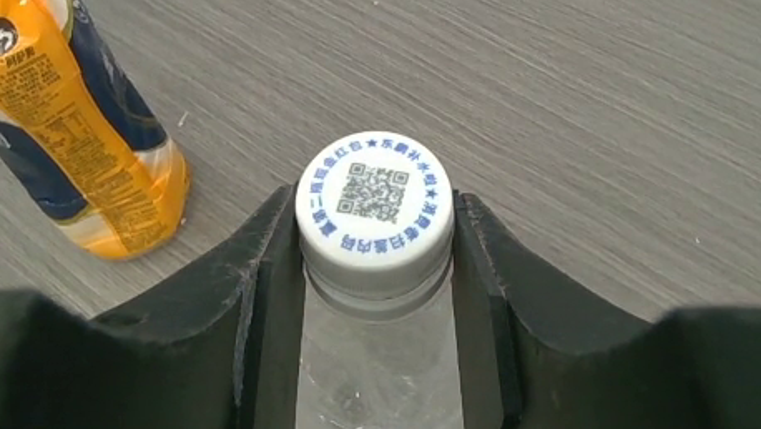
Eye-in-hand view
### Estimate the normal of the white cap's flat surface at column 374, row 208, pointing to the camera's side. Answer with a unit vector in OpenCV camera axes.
[-0.05, -0.45, -0.89]

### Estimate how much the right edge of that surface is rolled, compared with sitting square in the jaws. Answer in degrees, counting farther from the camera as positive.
-2

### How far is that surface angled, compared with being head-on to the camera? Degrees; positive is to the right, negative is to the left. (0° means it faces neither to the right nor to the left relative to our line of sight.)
-4

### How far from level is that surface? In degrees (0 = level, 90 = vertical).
2 degrees.

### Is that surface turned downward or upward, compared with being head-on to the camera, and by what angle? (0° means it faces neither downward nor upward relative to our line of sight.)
Up by 28 degrees.

